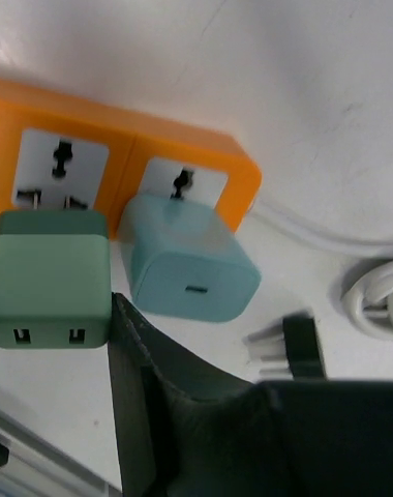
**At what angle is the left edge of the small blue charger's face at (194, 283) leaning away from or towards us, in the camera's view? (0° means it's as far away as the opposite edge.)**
16 deg towards

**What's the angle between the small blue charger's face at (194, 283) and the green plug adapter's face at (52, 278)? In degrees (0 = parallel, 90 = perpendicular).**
54 deg

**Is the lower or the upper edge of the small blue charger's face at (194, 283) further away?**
Lower

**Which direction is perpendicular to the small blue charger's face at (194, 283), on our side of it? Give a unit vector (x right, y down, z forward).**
[0.23, 0.55, -0.80]

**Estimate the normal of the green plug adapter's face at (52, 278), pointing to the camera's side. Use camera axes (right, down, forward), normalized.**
[0.29, -0.34, -0.89]

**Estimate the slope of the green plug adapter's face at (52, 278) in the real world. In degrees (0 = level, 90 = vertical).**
53 deg

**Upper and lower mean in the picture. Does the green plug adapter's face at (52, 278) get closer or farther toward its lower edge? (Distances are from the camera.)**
Closer

